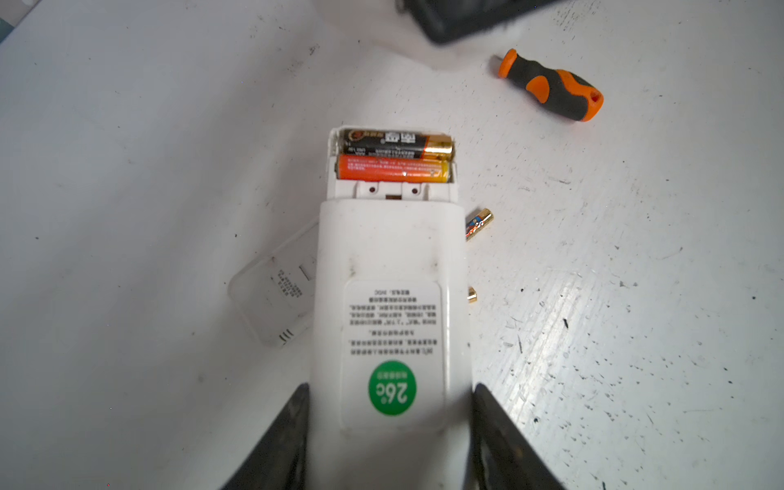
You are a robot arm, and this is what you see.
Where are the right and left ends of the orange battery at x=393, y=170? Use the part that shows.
x=449, y=173 and x=337, y=166

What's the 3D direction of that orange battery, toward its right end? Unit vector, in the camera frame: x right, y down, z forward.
x=0.99, y=0.03, z=0.12

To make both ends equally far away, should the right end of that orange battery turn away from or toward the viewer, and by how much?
turn it 7 degrees toward the viewer

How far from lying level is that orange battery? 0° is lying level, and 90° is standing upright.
8 degrees

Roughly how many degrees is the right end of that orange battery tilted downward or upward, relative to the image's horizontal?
4 degrees down

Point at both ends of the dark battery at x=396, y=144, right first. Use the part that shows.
x=454, y=147 and x=339, y=142

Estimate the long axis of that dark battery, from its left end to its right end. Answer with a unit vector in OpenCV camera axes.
x=1.00, y=0.02, z=0.08

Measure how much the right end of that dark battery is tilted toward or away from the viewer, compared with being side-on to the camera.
5 degrees away

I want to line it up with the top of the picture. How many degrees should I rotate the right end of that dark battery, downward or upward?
turn it 3 degrees up

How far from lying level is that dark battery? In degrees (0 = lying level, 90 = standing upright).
5 degrees

